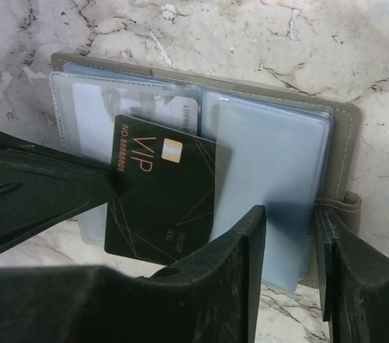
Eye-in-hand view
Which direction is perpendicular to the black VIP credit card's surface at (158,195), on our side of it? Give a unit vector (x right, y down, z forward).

(-0.30, 0.40, -0.87)

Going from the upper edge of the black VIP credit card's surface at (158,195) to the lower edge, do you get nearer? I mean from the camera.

No

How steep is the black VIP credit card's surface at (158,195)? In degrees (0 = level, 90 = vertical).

16°

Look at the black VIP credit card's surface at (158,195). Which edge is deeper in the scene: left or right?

Left

